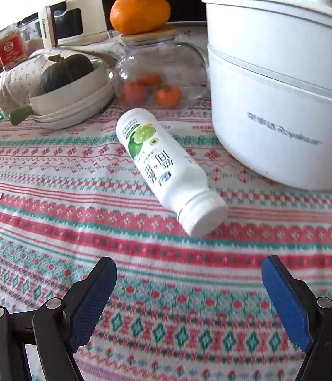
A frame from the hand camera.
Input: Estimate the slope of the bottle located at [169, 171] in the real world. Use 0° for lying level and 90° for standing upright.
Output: 5 degrees
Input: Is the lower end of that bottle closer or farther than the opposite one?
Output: closer
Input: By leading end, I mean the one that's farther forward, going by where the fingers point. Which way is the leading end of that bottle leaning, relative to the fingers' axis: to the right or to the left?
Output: left
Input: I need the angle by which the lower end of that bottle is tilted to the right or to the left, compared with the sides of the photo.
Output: right by 37 degrees
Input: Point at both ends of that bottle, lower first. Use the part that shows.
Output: [213, 230] and [125, 112]
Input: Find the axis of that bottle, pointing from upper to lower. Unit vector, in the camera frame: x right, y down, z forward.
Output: (0.48, 0.70, -0.53)
